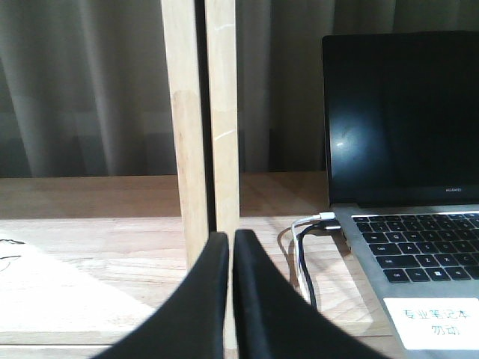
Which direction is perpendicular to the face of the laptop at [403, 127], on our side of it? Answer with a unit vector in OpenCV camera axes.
x=0.03, y=0.01, z=-1.00
